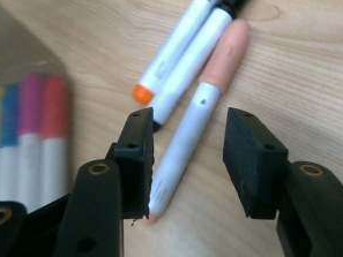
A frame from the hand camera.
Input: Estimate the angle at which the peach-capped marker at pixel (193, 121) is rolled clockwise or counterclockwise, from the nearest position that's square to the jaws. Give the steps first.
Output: Ends: upper (243, 20); lower (145, 219)
Axis, lower to upper (right, down, forward): [0.45, -0.89, 0.02]
Fingers: [-0.03, -0.35, 0.94]
Result: 28° clockwise
